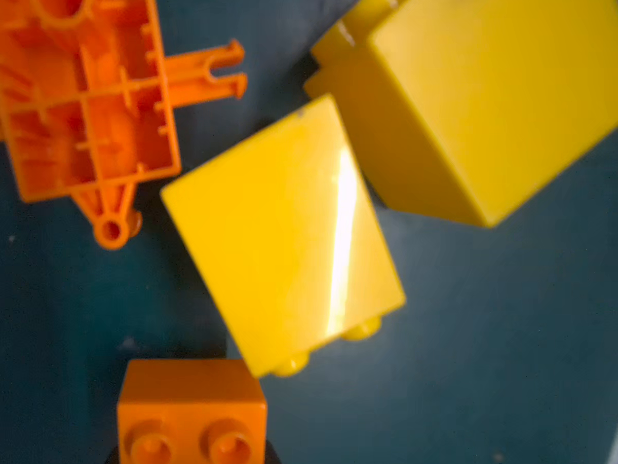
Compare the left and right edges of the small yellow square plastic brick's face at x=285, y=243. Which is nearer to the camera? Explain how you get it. Normal (right, down, forward): x=0.37, y=0.14, z=-0.92
Result: left
